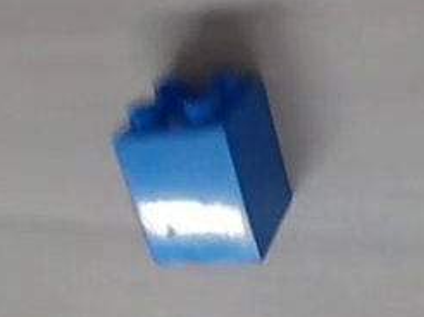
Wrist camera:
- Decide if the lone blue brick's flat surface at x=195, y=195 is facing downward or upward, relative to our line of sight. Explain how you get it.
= Normal (right, down, forward): (-0.32, 0.44, -0.84)
Result: Downward
